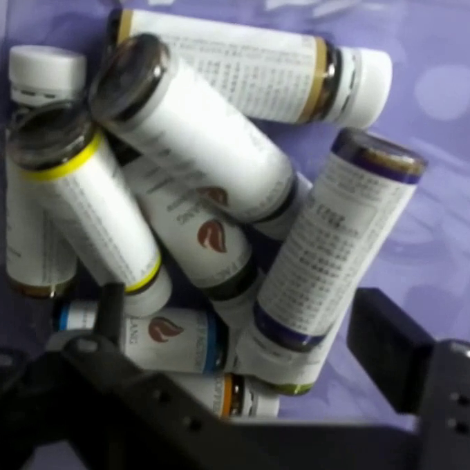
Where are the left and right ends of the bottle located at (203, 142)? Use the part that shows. (106, 59) and (297, 222)
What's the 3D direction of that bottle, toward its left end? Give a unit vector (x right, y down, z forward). [-0.58, -0.43, -0.69]
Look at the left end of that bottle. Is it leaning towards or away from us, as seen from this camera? Towards
